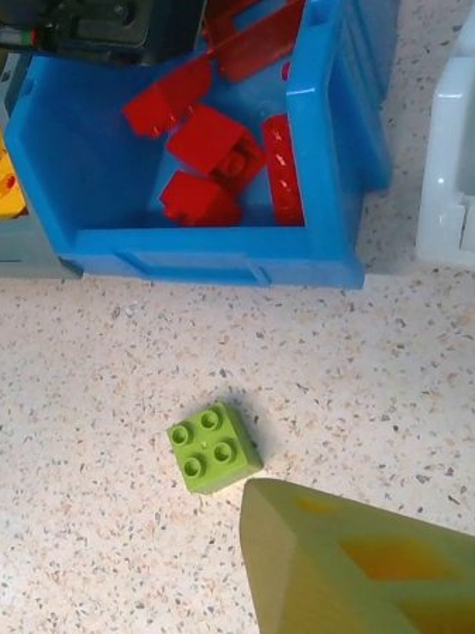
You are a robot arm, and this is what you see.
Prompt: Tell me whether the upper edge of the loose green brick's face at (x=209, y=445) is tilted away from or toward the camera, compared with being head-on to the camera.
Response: Away.

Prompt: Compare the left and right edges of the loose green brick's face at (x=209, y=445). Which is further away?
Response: Left.

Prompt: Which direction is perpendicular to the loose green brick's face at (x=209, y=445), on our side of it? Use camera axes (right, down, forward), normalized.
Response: (-0.39, -0.34, -0.86)

